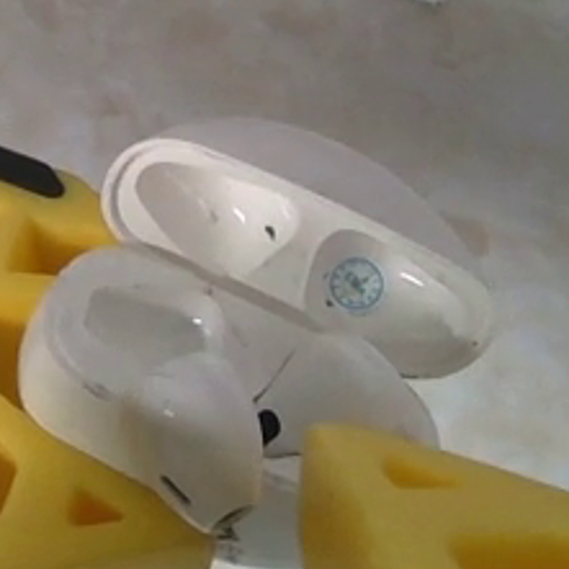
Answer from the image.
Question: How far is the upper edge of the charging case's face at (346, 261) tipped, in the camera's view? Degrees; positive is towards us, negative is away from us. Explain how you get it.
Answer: Normal (right, down, forward): [-0.06, 0.55, -0.83]
Result: 32

